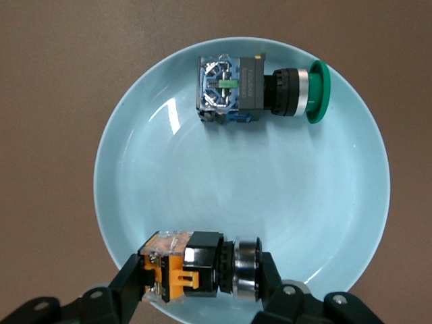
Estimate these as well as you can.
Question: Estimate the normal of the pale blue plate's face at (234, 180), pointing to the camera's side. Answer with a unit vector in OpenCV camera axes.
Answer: x=0.02, y=-0.05, z=-1.00

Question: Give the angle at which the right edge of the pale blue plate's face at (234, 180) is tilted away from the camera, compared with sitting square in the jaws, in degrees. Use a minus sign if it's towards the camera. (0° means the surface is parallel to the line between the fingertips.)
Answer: 2

